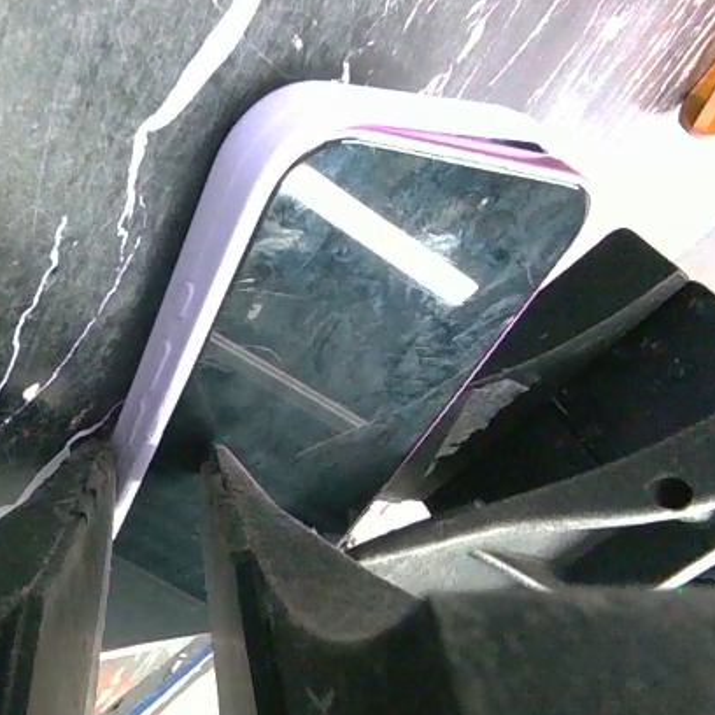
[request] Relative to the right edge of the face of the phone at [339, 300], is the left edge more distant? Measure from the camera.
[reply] no
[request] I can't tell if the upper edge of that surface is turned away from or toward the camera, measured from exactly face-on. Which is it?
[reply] toward
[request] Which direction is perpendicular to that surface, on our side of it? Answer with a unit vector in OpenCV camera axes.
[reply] x=0.47, y=0.66, z=-0.59
